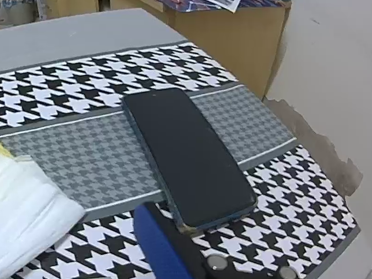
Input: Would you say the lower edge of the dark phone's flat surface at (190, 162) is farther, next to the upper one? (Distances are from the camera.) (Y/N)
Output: N
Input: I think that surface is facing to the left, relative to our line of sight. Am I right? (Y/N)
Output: N
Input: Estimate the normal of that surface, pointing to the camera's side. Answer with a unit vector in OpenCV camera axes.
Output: [0.21, -0.71, -0.67]
